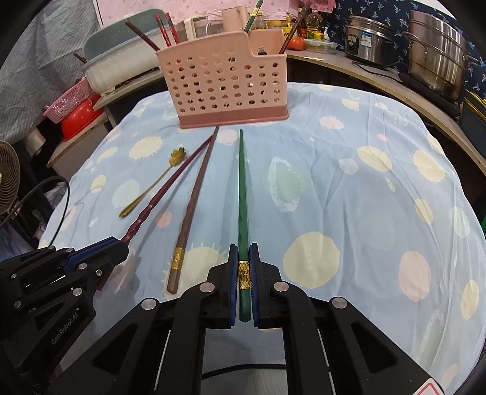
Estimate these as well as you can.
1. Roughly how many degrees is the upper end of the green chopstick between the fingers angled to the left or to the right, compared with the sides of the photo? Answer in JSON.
{"direction": "left", "degrees": 1}
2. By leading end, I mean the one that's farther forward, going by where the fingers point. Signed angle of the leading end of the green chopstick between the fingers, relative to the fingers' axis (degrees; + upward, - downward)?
27
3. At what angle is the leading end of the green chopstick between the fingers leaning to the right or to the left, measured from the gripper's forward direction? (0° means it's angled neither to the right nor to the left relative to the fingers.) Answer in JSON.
{"direction": "left", "degrees": 1}
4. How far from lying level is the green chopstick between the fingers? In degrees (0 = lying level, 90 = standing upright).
12°
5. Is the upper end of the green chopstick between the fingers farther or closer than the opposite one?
farther
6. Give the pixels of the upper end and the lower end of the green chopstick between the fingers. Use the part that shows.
(x=241, y=129) and (x=245, y=321)
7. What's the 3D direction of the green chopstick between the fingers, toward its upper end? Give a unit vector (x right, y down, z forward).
[-0.02, -0.64, 0.77]
